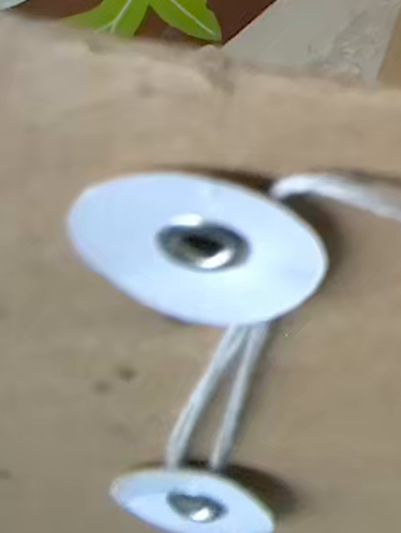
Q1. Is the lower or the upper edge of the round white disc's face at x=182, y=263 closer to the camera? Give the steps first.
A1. Normal (right, down, forward): x=-0.38, y=0.80, z=-0.47
Result: Upper

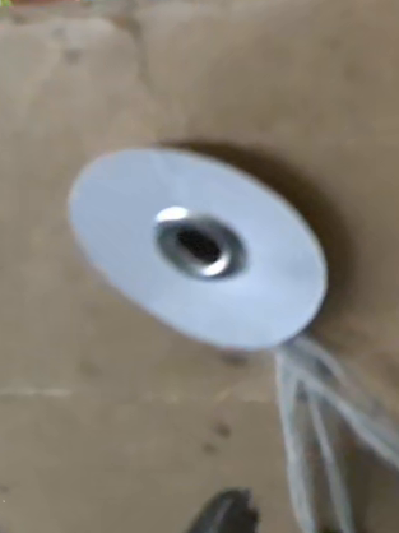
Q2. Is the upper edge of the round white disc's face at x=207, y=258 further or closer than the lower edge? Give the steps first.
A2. Normal (right, down, forward): x=-0.35, y=0.66, z=-0.66
Result: Closer

